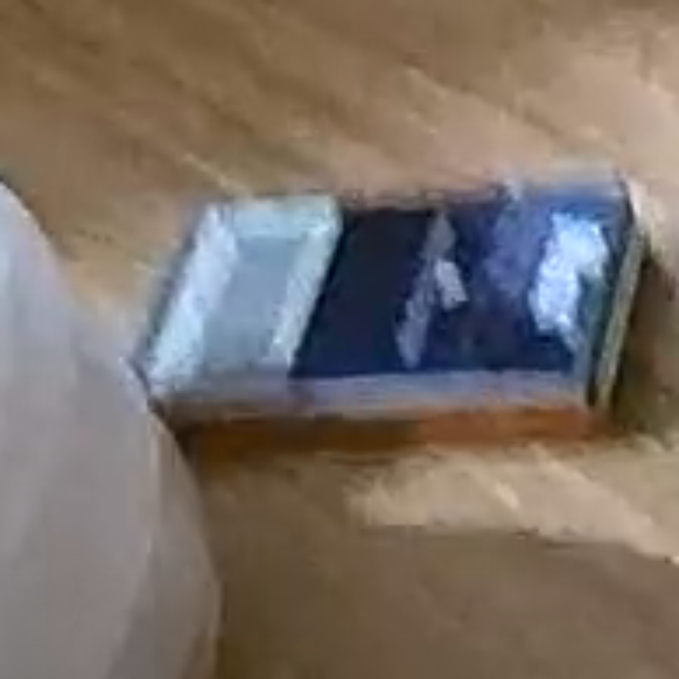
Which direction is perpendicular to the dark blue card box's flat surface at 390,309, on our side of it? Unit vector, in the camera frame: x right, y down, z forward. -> (-0.31, -0.68, -0.67)
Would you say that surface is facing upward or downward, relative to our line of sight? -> Upward
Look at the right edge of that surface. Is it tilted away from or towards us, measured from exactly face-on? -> Towards us
